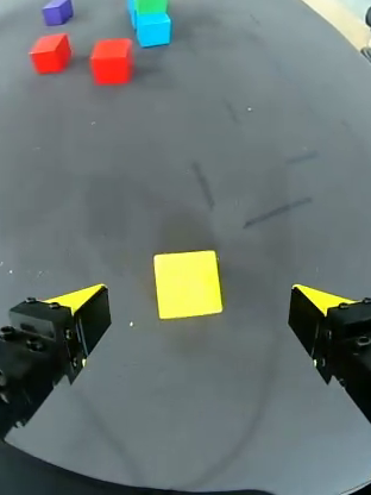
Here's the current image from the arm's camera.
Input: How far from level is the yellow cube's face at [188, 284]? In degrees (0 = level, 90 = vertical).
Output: 2°
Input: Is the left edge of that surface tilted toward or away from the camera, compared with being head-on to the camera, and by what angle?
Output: toward by 2°
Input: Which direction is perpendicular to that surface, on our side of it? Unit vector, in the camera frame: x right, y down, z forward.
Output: [0.03, -0.18, -0.98]
